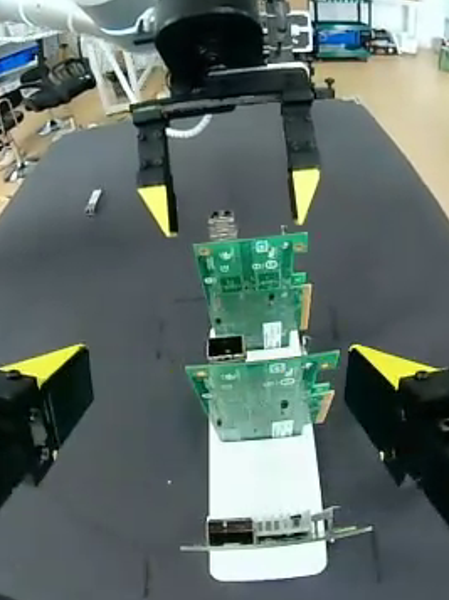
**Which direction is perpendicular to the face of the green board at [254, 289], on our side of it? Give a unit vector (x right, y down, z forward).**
x=0.06, y=0.80, z=-0.60

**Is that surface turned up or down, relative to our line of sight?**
Down.

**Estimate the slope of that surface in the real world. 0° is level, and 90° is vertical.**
88°.

